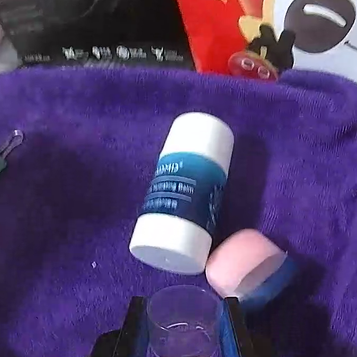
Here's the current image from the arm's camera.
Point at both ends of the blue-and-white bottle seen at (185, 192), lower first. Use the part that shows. (161, 270) and (210, 114)
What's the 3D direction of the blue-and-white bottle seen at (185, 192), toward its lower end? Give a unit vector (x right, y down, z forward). (-0.27, 0.83, -0.49)
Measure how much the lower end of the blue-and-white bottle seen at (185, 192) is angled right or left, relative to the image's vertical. left by 17°
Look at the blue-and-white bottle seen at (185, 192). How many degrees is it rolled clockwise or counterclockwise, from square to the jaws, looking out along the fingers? clockwise by 19°
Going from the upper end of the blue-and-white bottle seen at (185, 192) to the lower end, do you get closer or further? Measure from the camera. closer
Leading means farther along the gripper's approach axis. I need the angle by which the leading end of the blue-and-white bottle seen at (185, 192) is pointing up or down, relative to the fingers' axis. up by 52°
